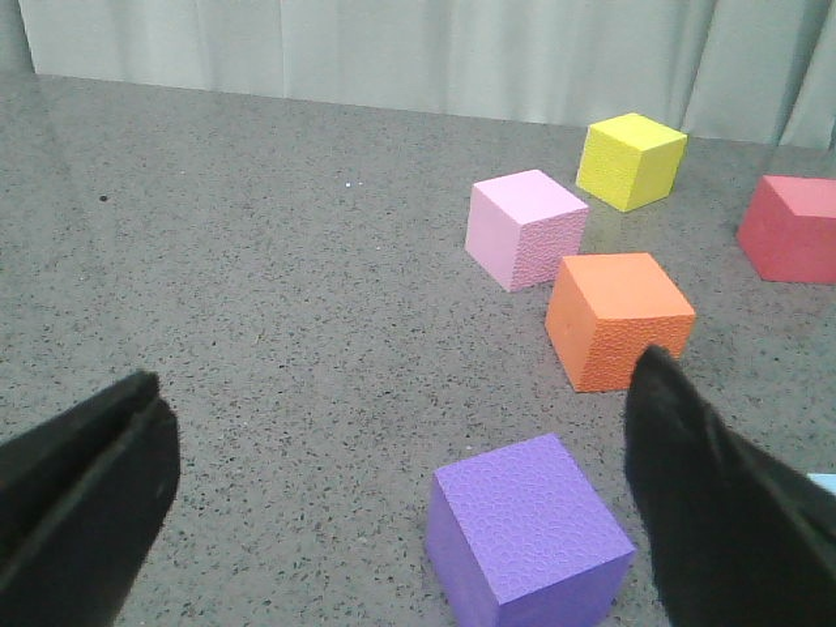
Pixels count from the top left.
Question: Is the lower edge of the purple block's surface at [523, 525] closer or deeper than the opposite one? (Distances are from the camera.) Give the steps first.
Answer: Normal (right, down, forward): [0.05, -0.76, -0.65]
Result: closer

